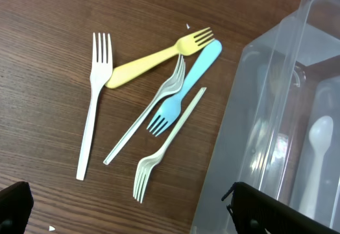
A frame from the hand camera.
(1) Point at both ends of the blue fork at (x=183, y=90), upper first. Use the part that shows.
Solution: (x=218, y=40) and (x=152, y=133)
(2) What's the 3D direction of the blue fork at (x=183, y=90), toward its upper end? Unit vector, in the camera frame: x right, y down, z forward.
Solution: [0.54, -0.78, 0.33]
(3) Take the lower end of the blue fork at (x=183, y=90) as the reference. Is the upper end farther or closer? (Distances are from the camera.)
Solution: farther
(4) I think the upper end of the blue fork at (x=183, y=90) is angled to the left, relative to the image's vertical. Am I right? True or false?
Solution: false
